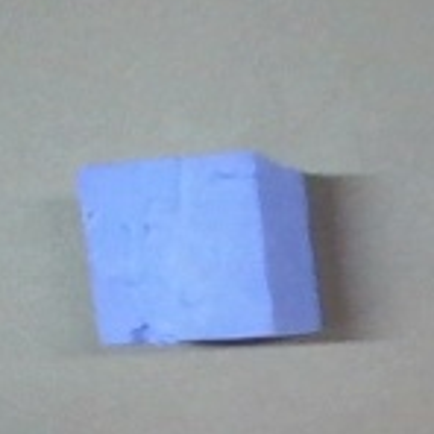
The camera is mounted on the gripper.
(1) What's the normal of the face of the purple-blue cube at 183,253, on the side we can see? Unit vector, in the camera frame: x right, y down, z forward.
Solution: [-0.36, -0.05, -0.93]
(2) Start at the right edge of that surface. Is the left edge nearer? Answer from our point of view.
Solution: no
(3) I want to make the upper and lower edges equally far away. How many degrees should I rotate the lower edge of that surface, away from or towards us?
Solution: turn it away from us by 1°
